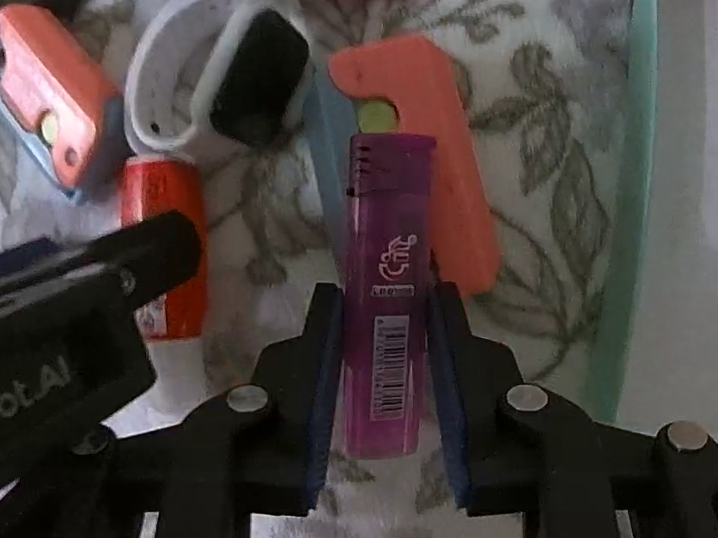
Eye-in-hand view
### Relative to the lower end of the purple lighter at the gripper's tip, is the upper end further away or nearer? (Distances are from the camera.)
nearer

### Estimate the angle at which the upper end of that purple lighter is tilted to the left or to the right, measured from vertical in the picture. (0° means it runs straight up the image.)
to the right by 2 degrees

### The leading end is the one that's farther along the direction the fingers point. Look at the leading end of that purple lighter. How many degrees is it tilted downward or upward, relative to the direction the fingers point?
upward by 73 degrees

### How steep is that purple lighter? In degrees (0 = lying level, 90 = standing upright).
8 degrees

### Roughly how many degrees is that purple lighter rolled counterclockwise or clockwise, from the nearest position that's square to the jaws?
clockwise by 1 degree

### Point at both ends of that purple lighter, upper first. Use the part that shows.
<390, 133> and <380, 458>

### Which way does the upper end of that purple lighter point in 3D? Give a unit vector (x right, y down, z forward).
[0.03, -0.99, -0.16]

